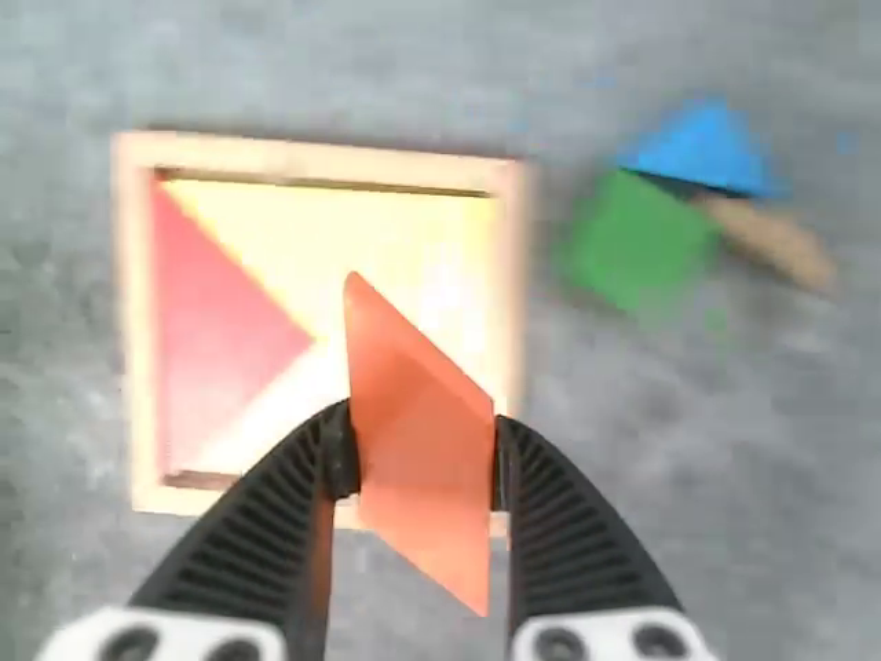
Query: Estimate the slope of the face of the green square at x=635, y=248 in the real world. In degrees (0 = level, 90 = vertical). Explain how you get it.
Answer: Normal (right, down, forward): (-0.06, 0.23, -0.97)
Up: (-0.03, 0.21, -0.98)
Result: 2 degrees
